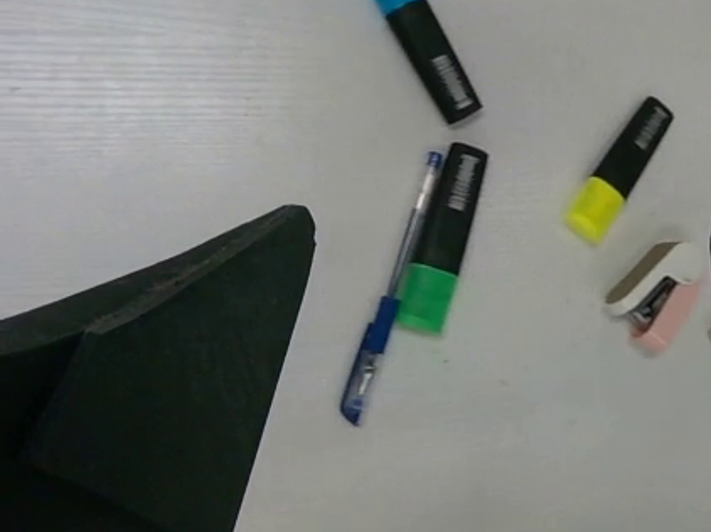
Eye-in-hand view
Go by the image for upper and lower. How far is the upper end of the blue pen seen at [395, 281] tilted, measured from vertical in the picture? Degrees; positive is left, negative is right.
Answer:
-19
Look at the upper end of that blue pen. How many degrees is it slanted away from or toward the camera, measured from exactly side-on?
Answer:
7 deg away from the camera
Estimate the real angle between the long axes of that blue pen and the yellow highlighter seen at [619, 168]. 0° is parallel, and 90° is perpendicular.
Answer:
19 deg
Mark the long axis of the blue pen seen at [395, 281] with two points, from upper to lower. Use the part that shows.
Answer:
[438, 153] and [347, 422]
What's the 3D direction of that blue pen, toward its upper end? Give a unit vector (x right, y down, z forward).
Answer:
[0.32, -0.94, 0.13]
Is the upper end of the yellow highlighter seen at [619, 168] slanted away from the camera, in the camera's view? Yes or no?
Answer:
Yes
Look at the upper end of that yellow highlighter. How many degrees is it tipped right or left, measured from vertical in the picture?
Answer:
33 deg right
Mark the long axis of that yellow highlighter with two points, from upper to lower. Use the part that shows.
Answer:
[663, 102] and [577, 234]
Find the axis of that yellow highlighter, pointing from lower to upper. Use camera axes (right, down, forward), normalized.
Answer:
[0.61, -0.78, 0.13]
